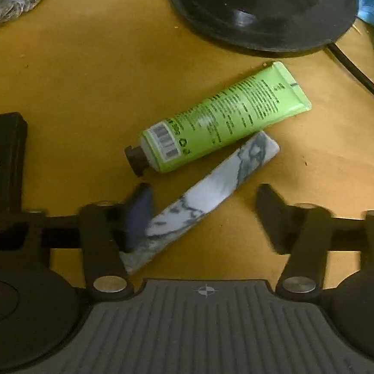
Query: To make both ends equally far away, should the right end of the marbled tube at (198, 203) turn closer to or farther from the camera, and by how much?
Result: Turn it closer to the camera by 7°
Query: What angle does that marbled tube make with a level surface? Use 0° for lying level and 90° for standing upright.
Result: 2°
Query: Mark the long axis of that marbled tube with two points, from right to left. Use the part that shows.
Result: (269, 135) and (124, 268)
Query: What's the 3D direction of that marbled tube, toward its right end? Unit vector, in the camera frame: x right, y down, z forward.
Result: (0.74, -0.67, 0.11)
